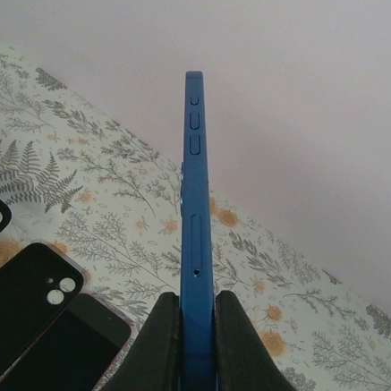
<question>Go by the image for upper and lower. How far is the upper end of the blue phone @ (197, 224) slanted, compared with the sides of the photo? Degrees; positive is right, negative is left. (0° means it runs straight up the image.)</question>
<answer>-1</answer>
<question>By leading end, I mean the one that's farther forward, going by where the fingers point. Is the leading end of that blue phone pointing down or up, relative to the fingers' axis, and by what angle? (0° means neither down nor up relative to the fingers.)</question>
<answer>Up by 17°</answer>
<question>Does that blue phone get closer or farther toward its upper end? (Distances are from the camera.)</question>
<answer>Farther</answer>
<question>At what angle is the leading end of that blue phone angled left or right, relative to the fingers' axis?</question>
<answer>Left by 1°</answer>
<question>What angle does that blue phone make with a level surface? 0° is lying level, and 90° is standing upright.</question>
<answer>6°</answer>
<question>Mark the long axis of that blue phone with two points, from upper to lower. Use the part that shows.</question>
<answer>(195, 71) and (199, 390)</answer>
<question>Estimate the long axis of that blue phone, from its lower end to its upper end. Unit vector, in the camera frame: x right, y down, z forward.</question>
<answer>[-0.01, -0.70, 0.71]</answer>
